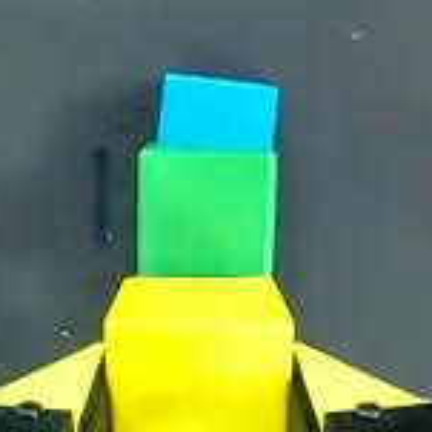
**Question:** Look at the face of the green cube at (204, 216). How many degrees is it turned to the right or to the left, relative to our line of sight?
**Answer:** 2 deg to the left

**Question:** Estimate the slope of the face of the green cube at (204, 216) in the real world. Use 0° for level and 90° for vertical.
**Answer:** 1 deg

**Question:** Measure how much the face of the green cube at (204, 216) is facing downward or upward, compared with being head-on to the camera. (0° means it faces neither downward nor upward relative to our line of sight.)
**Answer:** 10 deg downward

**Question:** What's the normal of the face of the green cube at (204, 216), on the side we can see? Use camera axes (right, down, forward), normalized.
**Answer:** [-0.02, 0.17, -0.99]

